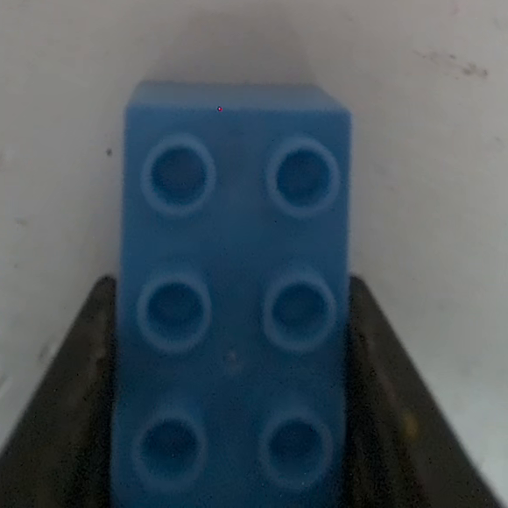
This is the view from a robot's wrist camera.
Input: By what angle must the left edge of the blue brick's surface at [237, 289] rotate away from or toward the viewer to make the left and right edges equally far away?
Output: Turn it 5° away from the viewer
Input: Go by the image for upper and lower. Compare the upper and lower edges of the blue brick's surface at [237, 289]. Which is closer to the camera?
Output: Upper
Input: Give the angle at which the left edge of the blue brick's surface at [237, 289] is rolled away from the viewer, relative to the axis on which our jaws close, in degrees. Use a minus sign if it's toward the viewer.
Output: -4
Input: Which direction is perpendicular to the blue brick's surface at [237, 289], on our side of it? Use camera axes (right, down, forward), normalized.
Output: x=0.11, y=0.33, z=-0.94
